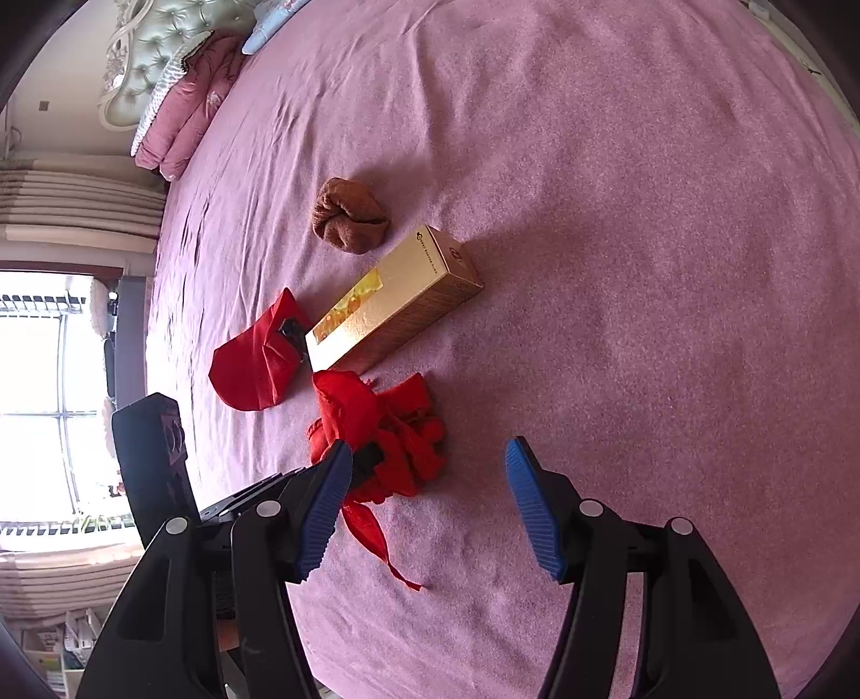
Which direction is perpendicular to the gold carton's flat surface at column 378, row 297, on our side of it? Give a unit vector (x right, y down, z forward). x=-0.59, y=-0.02, z=-0.81
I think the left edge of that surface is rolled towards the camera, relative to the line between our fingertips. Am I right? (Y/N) N
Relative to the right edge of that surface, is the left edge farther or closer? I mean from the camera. farther
